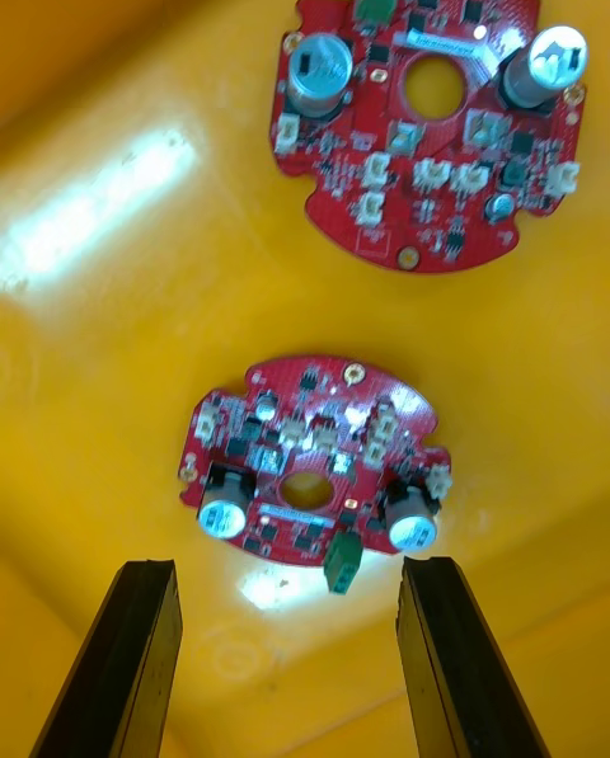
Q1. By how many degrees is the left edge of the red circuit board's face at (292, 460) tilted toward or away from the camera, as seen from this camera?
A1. 1 degree away.

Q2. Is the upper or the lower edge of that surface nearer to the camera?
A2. Upper.

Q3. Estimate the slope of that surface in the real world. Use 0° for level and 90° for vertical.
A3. 8 degrees.

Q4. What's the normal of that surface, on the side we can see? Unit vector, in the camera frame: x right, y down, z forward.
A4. (0.00, 0.47, -0.88)

